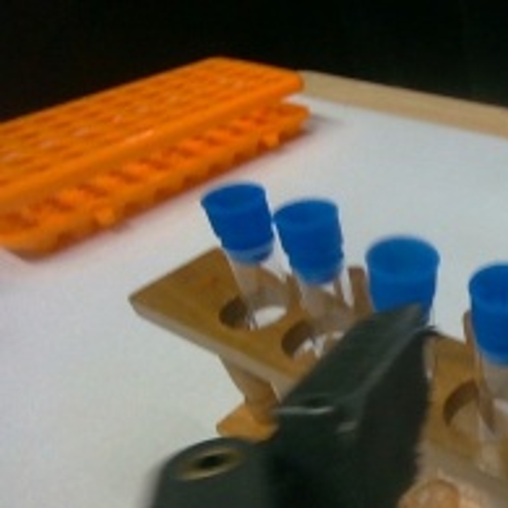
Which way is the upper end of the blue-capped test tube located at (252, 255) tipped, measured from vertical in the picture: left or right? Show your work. Ends: upper (230, 184); lower (273, 324)
Result: Left.
